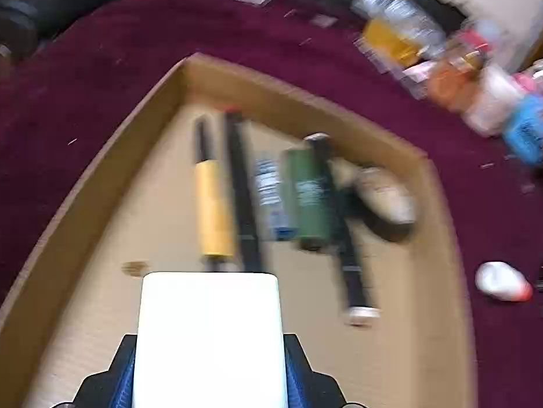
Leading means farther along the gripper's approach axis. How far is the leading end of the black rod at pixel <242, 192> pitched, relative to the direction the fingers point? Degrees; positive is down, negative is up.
-44
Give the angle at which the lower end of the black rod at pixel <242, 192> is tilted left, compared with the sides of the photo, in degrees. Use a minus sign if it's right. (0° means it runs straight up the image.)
-7
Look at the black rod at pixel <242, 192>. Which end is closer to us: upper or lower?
the lower end
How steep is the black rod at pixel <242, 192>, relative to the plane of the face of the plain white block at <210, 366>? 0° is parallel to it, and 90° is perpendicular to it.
3°
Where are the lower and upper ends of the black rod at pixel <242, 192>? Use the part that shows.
<252, 274> and <230, 110>
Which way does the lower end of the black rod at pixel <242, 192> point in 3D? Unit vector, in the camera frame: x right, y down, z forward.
x=0.14, y=0.78, z=-0.61
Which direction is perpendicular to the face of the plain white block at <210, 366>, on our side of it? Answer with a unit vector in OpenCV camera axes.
x=0.17, y=-0.66, z=-0.73
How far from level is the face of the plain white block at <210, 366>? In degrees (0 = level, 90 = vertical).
12°
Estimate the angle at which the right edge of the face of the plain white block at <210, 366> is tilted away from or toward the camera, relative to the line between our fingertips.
away from the camera by 1°
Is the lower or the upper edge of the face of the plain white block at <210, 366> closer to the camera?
the lower edge
